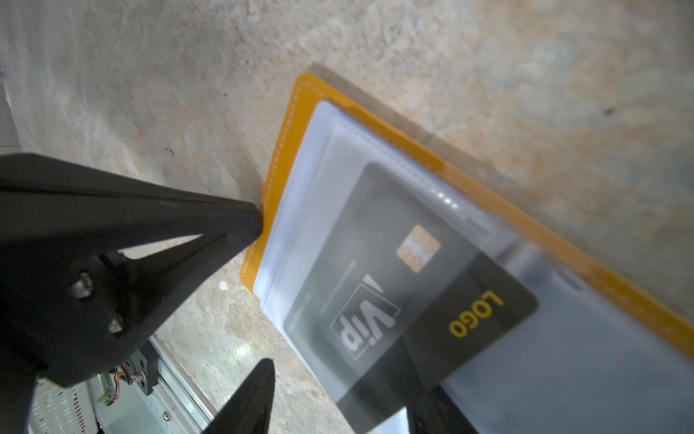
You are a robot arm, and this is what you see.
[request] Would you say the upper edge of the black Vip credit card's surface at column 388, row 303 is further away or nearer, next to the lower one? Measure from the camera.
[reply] Nearer
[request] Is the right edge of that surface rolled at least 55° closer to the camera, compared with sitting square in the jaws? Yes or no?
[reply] No
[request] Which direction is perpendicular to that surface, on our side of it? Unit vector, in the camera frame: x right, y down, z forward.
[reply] [-0.53, 0.19, -0.83]
